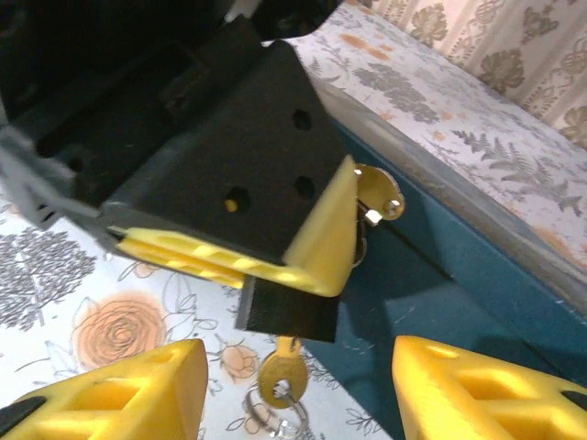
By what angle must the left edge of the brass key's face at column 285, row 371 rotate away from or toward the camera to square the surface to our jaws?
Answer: turn it 19 degrees away from the camera
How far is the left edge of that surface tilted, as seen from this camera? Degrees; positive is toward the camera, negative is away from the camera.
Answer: 19
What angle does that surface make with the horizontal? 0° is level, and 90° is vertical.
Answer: 39 degrees
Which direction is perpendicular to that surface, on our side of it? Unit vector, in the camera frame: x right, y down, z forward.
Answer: x=0.32, y=-0.01, z=-0.95
